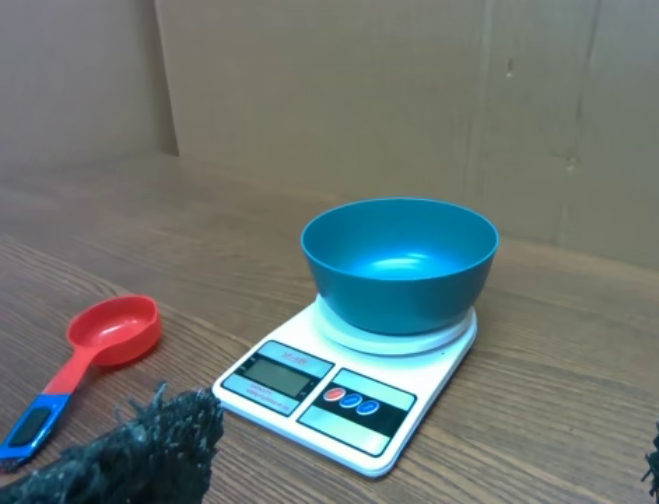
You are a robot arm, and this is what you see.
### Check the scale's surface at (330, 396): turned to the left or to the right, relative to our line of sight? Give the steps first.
Normal (right, down, forward): (-0.12, -0.85, -0.52)
Result: left

